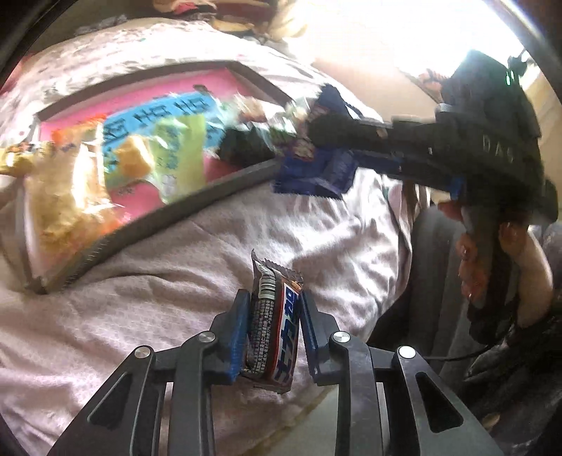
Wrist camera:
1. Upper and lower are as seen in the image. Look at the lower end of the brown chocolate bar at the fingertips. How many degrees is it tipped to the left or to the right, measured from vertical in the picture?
left by 5 degrees
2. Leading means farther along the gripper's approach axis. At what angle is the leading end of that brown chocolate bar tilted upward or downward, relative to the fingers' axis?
up by 40 degrees
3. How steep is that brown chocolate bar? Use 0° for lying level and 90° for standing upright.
4 degrees
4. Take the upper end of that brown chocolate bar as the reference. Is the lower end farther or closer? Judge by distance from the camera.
closer
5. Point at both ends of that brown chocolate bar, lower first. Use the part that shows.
(266, 392) and (279, 252)
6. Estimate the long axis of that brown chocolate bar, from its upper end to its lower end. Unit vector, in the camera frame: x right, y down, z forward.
(-0.07, 0.78, -0.62)
